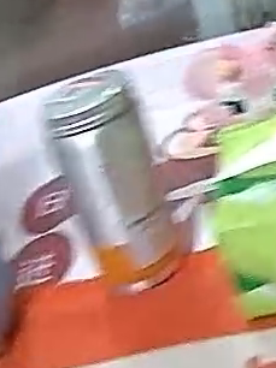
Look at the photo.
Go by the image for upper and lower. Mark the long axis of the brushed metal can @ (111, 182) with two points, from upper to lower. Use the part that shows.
(73, 77) and (156, 285)
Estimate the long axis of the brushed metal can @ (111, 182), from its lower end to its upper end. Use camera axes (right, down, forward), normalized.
(-0.37, -0.85, -0.37)
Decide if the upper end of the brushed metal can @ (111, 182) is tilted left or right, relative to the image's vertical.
left
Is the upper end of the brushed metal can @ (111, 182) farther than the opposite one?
nope
